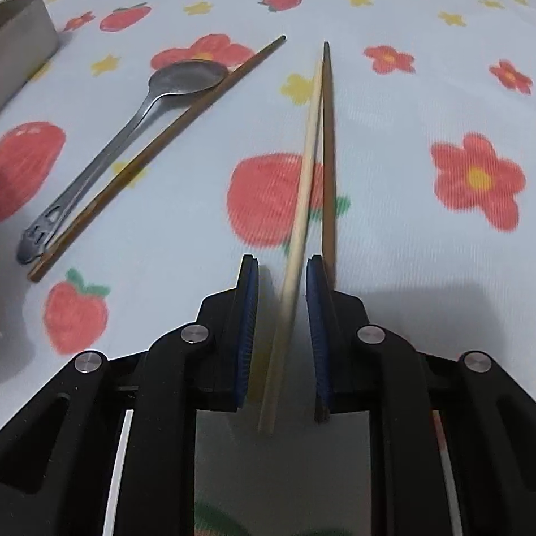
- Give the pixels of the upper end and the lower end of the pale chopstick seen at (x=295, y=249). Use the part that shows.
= (x=320, y=61) and (x=266, y=434)
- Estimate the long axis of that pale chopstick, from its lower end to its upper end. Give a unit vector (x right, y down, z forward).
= x=0.17, y=-0.93, z=0.34
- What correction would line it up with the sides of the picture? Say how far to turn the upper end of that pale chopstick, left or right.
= Turn it left by 8 deg
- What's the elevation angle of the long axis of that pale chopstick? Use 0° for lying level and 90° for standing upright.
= 0 deg
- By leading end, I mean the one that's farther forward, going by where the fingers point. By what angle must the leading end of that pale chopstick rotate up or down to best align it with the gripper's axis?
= Turn it down by 41 deg
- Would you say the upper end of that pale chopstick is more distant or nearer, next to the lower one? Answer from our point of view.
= More distant
